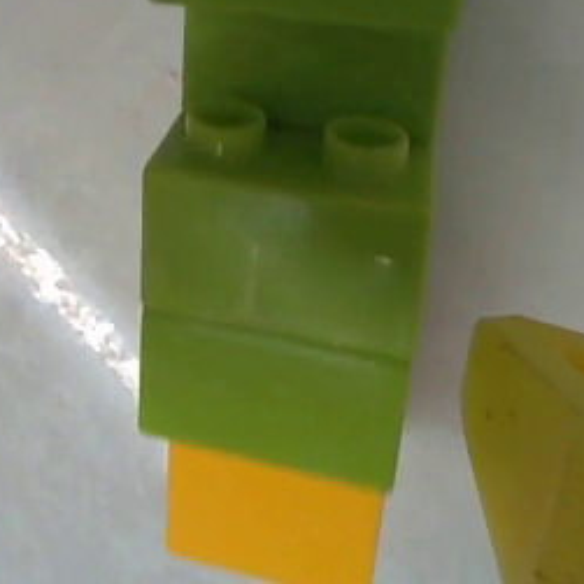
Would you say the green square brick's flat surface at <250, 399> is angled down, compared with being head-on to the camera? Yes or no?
yes
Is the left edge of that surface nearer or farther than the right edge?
farther
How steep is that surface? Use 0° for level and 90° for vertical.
13°
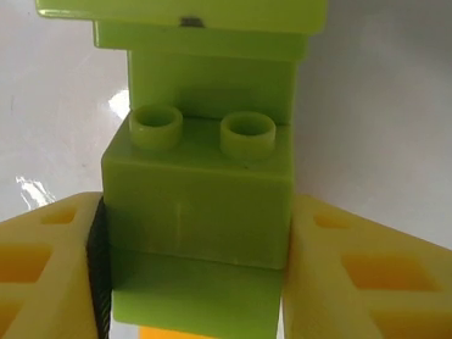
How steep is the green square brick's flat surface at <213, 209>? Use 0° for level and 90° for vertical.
18°
